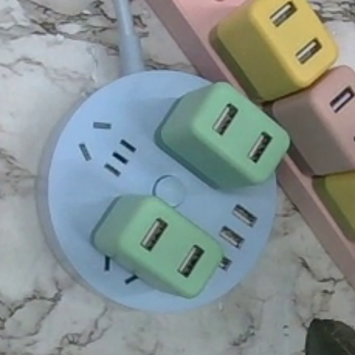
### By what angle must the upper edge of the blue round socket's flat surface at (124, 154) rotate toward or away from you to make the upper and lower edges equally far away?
turn it toward me by 5°

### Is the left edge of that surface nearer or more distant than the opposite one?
nearer

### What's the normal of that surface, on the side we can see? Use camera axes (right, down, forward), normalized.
x=0.34, y=-0.05, z=-0.94

